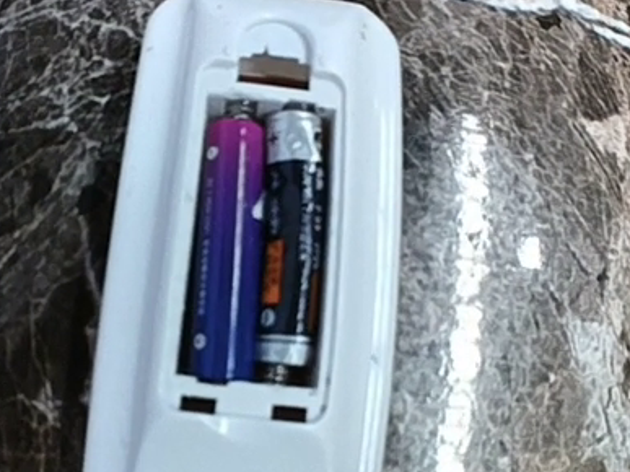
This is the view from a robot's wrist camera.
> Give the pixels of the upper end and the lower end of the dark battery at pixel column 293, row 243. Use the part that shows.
column 294, row 103 and column 288, row 382
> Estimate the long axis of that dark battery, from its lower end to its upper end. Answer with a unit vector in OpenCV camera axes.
x=0.02, y=-0.97, z=0.24
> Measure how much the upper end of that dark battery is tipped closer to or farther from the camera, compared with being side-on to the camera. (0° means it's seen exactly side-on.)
14 degrees farther
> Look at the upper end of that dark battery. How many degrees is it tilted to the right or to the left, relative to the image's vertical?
1 degree right
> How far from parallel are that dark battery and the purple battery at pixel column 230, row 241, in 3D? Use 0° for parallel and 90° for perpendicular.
1 degree
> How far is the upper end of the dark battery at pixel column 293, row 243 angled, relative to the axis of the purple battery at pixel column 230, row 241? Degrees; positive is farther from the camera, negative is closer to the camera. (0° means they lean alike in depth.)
-1
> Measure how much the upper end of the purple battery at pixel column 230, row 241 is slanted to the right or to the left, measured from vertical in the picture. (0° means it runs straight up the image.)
3 degrees right
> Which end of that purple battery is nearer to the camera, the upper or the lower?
lower
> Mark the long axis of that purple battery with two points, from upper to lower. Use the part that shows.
column 237, row 100 and column 222, row 382
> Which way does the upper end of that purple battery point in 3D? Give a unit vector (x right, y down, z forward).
x=0.02, y=-0.97, z=0.26
